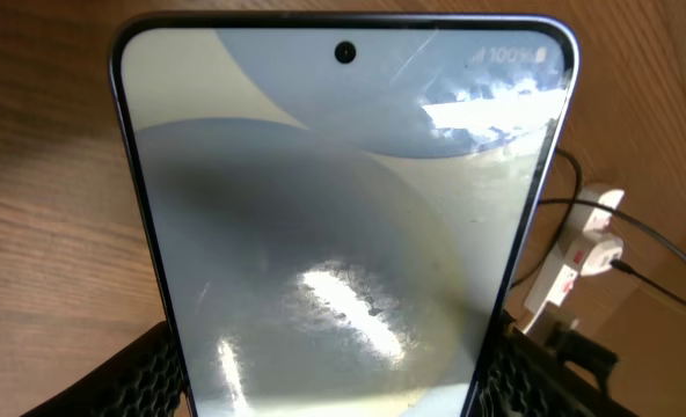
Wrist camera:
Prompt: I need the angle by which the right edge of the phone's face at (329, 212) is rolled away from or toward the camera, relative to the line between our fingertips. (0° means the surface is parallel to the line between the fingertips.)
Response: 0°

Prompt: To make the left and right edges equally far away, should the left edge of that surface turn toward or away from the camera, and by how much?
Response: turn it 2° away from the camera

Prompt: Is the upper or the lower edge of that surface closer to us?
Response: the upper edge

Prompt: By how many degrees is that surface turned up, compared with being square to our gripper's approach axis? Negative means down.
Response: 0

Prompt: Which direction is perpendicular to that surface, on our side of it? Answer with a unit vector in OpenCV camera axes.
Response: [0.07, 0.44, -0.89]

